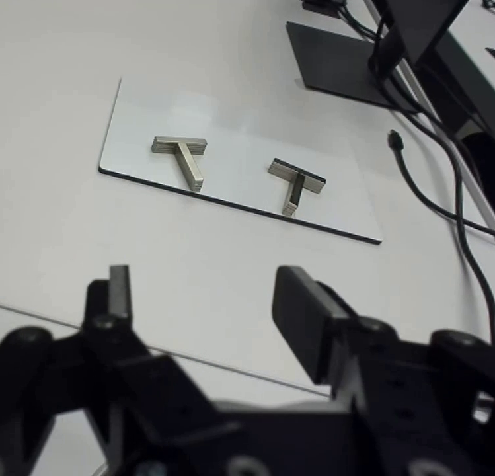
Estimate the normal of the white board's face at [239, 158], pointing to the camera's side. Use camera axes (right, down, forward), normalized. x=0.39, y=-0.67, z=-0.63
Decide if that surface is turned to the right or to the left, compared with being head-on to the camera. right
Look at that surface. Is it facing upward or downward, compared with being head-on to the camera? up
